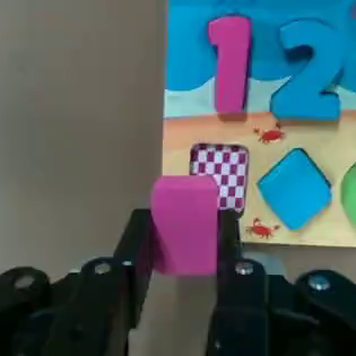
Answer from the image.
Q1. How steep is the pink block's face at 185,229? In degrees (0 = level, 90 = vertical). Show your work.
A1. Normal (right, down, forward): (-0.03, 0.30, -0.95)
Up: (-0.10, 0.39, -0.92)
Result: 7°

